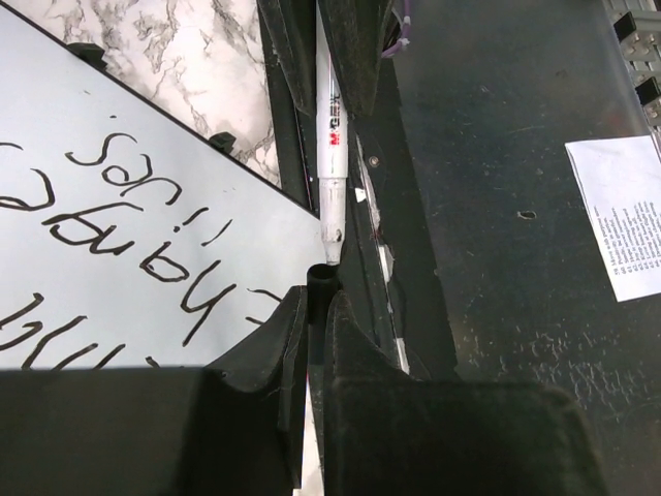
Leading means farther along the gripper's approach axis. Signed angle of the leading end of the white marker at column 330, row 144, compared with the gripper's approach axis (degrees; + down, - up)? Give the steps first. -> Ends: upper column 323, row 5; lower column 337, row 264
Axis, lower to upper (right, down, forward): (-0.06, -0.95, -0.30)
Fingers: (0.00, -0.76, 0.65)
Result: -58
